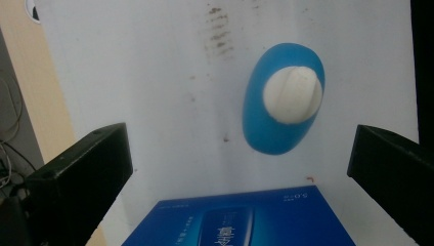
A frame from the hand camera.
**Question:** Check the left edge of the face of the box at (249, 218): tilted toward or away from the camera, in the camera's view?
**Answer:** Away

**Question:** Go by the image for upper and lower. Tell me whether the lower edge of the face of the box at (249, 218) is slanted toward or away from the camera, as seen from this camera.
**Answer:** Toward

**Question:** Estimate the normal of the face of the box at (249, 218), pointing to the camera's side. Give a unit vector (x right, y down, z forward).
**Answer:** (-0.17, -0.98, -0.14)

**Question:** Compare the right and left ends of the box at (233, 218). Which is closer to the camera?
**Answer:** Right

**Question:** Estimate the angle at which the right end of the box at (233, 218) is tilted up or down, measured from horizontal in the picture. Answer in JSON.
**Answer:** {"direction": "up", "degrees": 4}

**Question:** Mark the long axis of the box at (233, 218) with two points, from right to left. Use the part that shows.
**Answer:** (345, 209) and (125, 225)

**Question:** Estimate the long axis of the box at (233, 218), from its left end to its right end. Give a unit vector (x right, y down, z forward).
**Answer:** (0.97, -0.14, -0.17)

